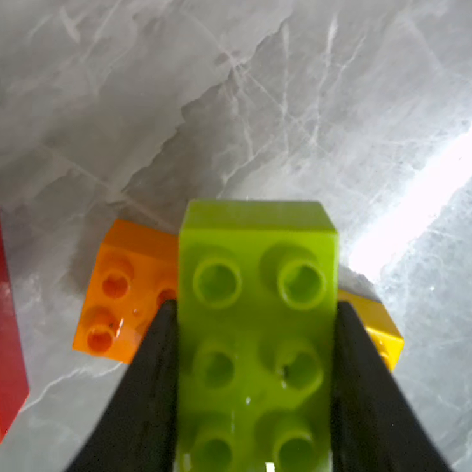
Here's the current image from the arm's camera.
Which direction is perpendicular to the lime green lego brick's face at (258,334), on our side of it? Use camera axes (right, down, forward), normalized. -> (-0.04, 0.24, -0.97)
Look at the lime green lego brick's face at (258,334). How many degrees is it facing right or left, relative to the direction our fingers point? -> 0°
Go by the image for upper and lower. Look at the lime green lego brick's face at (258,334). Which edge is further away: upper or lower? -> lower
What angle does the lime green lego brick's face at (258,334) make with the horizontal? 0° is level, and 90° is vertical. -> 10°
